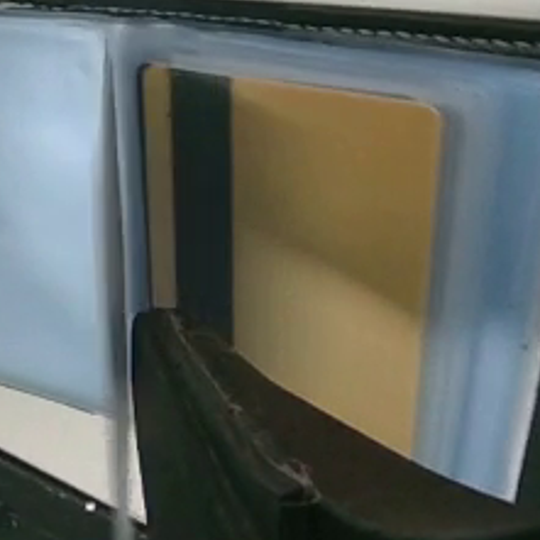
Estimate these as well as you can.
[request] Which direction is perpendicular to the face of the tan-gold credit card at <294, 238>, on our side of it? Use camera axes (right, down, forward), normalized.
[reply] (-0.37, 0.45, -0.81)
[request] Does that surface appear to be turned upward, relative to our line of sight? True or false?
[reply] False
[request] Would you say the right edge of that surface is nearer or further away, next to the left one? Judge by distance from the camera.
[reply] Nearer
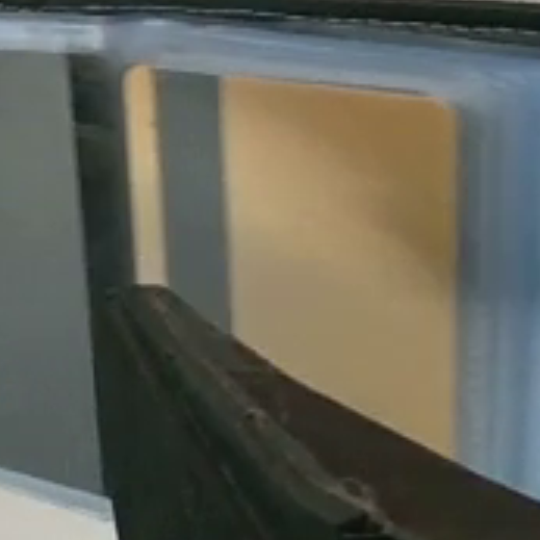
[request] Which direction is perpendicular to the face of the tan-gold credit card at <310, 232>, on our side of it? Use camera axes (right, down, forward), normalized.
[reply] (-0.53, 0.33, -0.78)
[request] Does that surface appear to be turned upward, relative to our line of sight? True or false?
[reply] False
